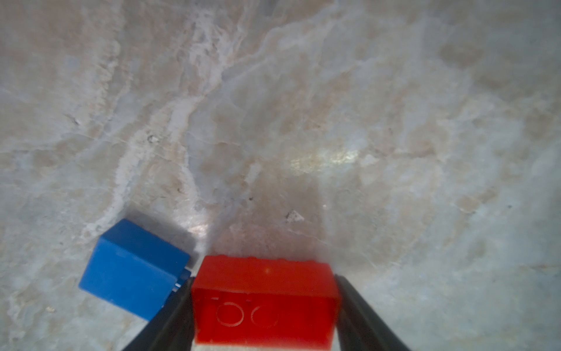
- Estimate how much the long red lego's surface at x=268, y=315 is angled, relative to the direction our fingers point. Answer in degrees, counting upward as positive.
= 20
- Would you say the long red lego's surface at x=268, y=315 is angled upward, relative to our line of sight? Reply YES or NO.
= NO
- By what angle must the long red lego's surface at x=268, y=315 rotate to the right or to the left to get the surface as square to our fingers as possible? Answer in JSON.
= {"turn": "right", "degrees": 2}
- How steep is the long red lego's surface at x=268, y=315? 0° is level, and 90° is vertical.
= 11°
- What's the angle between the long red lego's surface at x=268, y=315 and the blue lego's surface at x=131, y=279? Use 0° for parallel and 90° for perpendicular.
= 12°
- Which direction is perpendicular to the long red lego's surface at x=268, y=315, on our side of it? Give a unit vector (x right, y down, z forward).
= x=0.04, y=0.11, z=-0.99
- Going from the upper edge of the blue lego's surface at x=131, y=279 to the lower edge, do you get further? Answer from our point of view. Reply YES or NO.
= YES
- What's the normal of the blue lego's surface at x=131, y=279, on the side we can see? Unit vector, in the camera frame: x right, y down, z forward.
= x=0.08, y=0.32, z=-0.94
